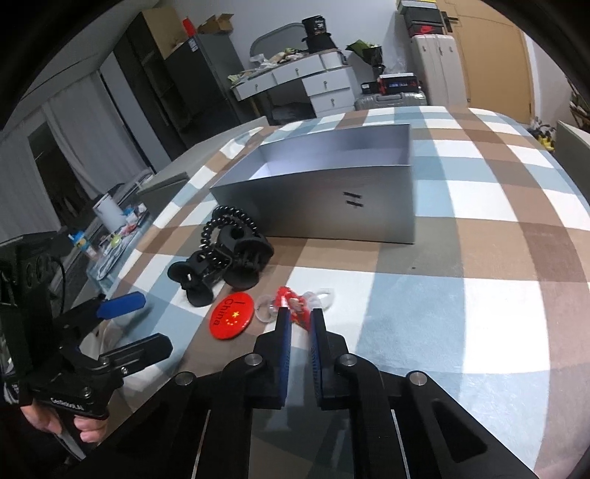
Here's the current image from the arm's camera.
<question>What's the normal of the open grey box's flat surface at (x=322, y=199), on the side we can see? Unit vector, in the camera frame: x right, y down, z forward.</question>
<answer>x=-0.41, y=0.69, z=-0.60</answer>
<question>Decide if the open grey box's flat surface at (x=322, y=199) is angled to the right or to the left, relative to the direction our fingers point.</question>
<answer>Left</answer>
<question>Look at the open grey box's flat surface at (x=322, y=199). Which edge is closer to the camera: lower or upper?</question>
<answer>Upper</answer>
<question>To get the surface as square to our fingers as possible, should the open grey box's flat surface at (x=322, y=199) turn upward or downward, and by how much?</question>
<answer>Turn it 38° up</answer>
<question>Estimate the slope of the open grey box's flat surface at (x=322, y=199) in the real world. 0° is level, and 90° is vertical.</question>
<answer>89°</answer>
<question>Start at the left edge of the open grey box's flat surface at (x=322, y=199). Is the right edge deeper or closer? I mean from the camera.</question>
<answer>Closer</answer>
